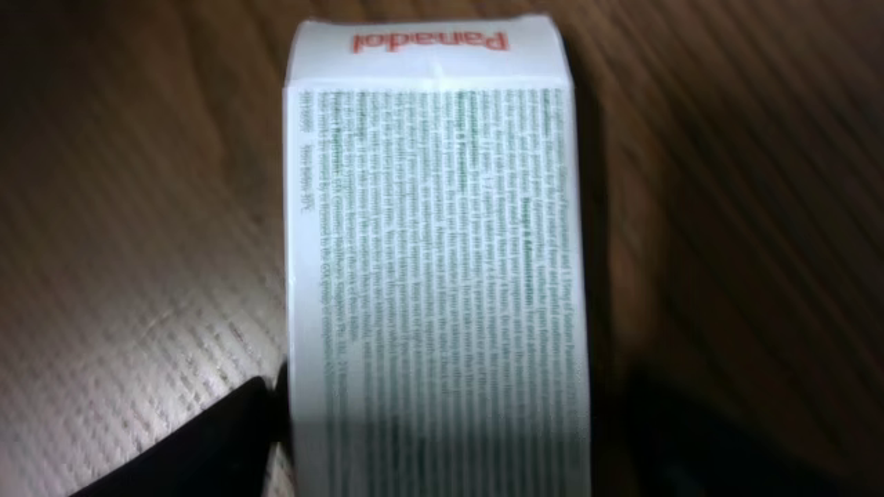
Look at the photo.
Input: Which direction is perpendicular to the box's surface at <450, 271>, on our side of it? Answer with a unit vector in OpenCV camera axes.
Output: [0.01, -0.04, -1.00]
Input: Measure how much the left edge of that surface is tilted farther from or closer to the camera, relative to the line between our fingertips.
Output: 1 degree closer
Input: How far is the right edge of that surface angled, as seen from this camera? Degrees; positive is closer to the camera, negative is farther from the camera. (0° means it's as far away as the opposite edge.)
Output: -2
